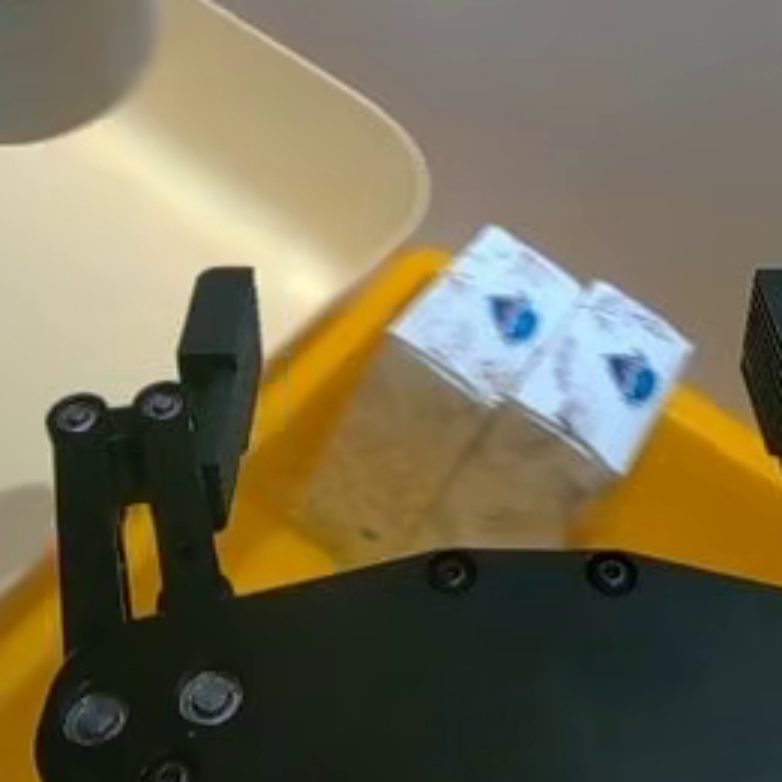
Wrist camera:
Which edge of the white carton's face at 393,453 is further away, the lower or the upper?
lower
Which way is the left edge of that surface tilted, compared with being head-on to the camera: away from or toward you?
away
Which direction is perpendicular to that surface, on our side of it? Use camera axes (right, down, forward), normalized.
x=-0.49, y=0.59, z=-0.65
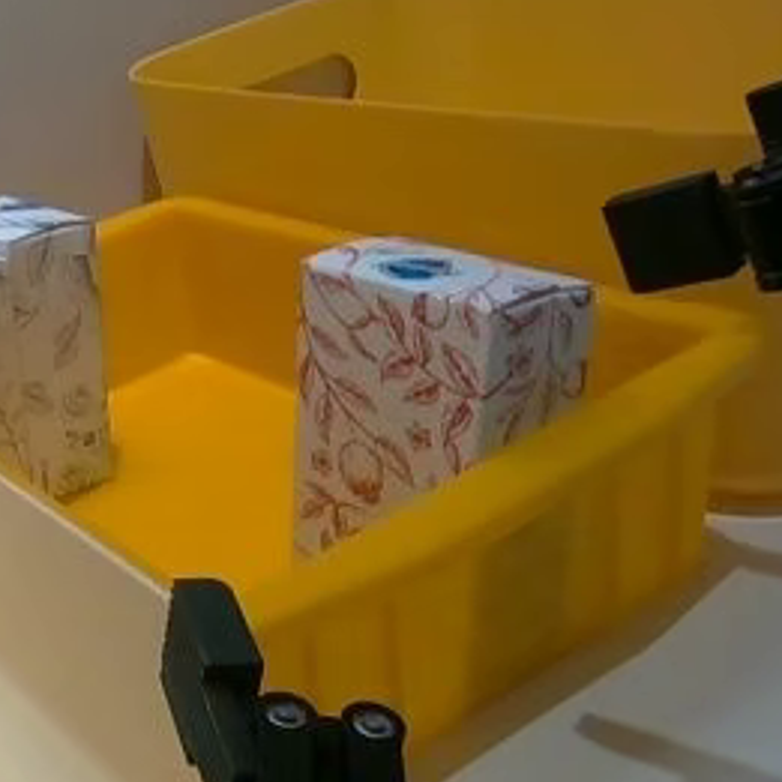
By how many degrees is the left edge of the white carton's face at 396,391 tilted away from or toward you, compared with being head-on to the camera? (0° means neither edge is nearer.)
away by 44 degrees
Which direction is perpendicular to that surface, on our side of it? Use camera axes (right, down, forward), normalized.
x=-0.68, y=0.27, z=-0.68
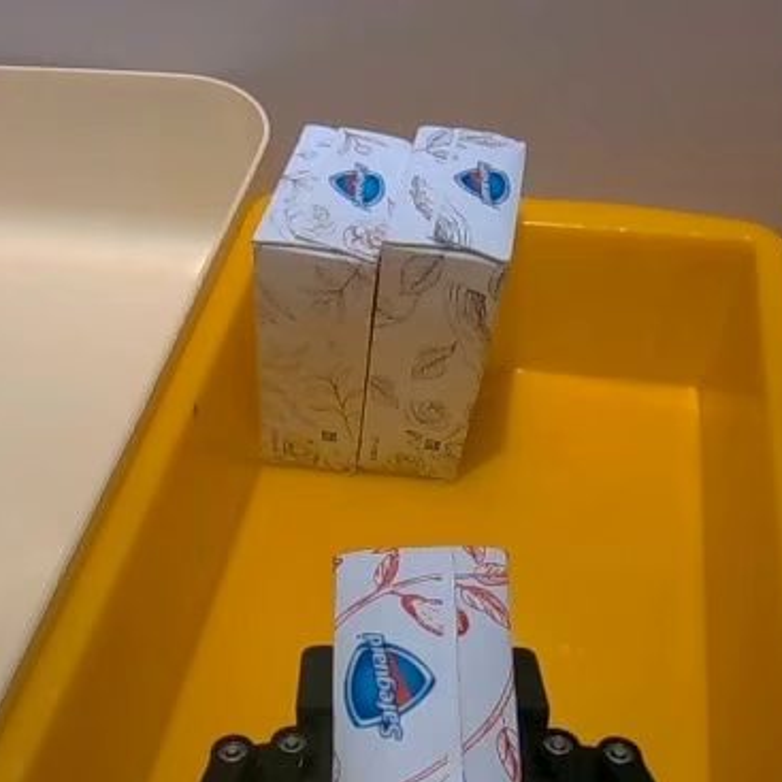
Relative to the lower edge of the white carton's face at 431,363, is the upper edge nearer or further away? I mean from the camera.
nearer
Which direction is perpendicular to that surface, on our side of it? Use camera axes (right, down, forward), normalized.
x=-0.14, y=0.70, z=-0.70
